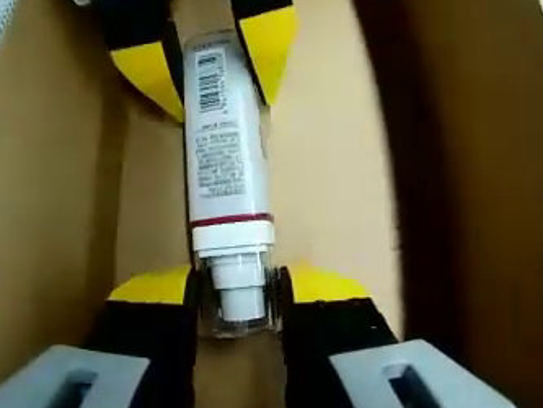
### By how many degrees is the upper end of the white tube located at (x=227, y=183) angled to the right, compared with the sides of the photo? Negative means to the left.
-6

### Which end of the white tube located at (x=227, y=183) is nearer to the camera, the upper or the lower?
The lower end.

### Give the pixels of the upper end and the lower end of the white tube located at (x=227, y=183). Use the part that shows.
(x=212, y=32) and (x=244, y=333)

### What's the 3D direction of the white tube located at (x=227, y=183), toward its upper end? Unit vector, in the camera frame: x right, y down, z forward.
x=-0.14, y=-0.97, z=0.18

